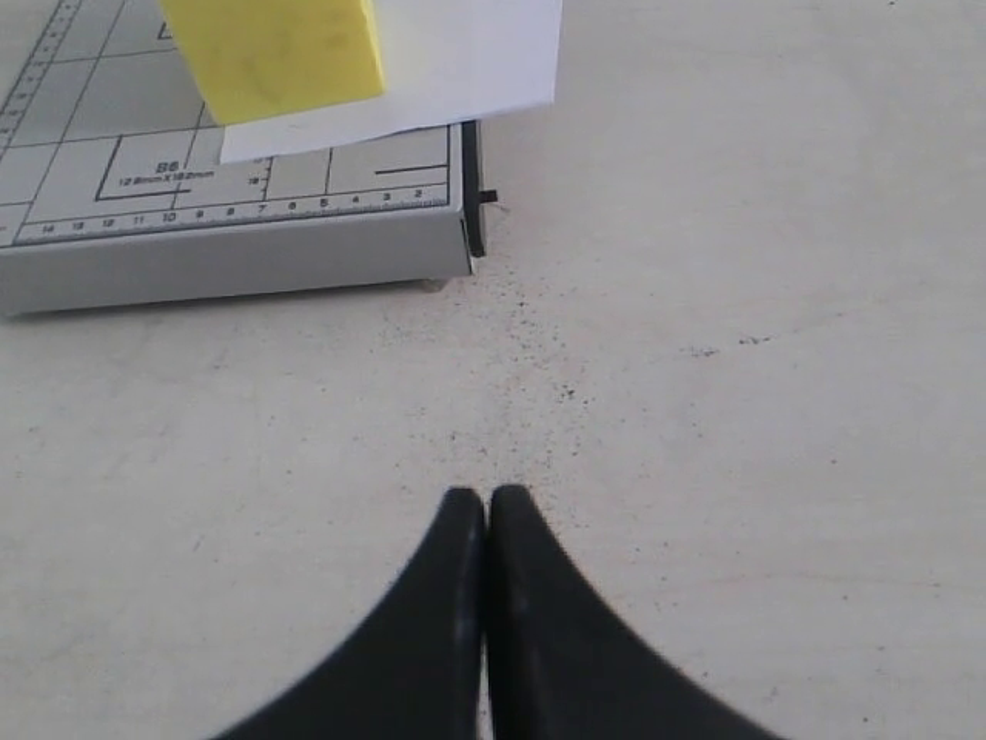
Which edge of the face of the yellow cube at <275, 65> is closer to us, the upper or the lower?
upper
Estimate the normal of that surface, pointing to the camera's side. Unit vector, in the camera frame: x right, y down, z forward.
[0.18, 0.83, -0.53]
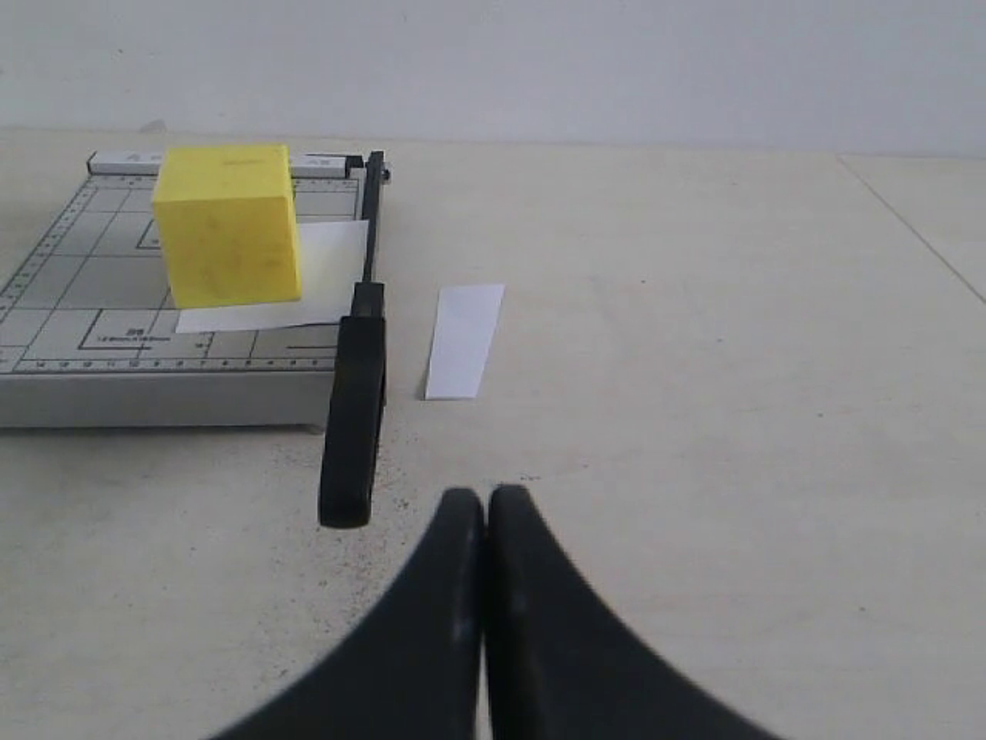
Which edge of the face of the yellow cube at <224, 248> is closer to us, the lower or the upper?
upper
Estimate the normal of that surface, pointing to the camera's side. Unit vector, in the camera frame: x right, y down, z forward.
[0.22, 0.64, -0.73]
